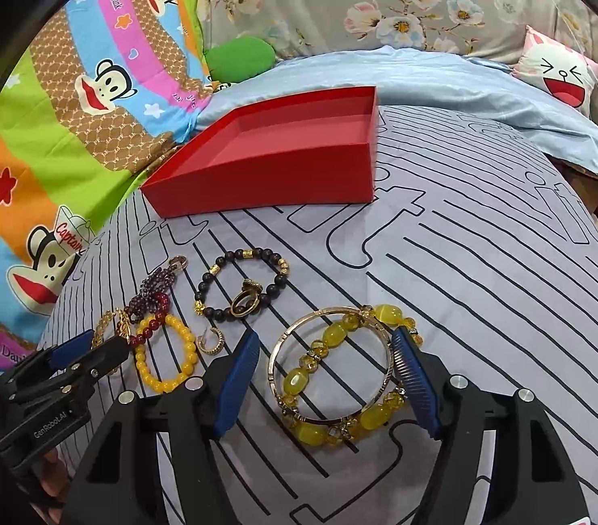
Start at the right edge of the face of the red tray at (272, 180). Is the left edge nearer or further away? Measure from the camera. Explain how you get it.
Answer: Normal (right, down, forward): (-0.22, 0.80, -0.56)
Result: further away
